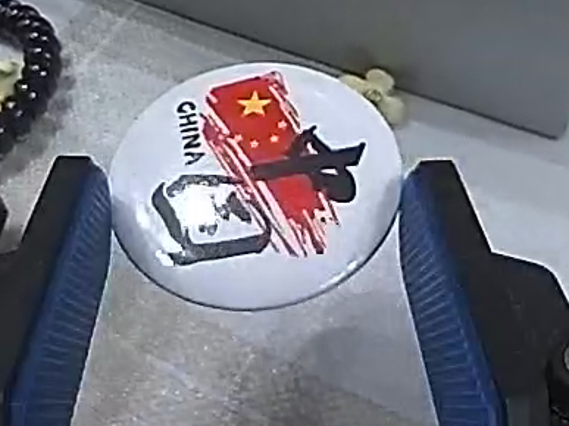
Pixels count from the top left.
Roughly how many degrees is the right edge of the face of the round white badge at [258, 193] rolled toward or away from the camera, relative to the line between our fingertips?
Toward by 4°
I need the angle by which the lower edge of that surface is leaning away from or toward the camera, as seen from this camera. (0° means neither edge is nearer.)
Toward by 25°
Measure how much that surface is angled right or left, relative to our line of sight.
Left by 5°
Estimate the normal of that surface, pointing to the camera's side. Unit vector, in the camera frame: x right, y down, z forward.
[-0.05, -0.40, -0.91]
